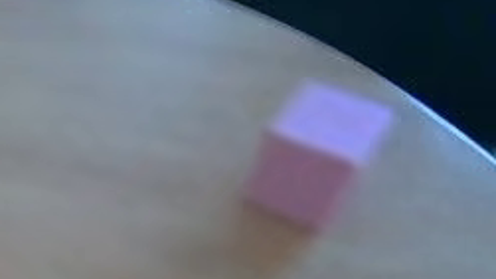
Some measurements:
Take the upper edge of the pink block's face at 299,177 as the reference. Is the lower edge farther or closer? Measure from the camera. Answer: farther
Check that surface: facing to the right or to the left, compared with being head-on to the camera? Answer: left
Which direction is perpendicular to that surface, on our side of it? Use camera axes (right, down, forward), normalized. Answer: x=-0.36, y=0.52, z=-0.77
